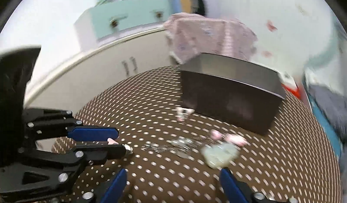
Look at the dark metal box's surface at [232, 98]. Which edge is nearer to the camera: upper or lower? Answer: upper
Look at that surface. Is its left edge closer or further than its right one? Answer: further
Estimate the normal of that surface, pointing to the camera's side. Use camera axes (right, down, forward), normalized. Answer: [-0.51, 0.56, -0.66]
